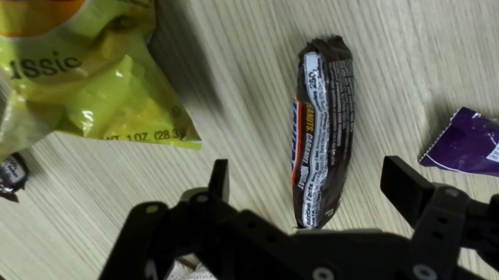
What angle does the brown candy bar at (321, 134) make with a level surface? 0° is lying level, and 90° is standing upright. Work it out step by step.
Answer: Ends: upper (330, 35); lower (313, 230)
Axis, lower to upper (right, down, forward): (0.01, -0.96, -0.28)
Up: (-0.09, 0.40, -0.91)
Result: 7 degrees
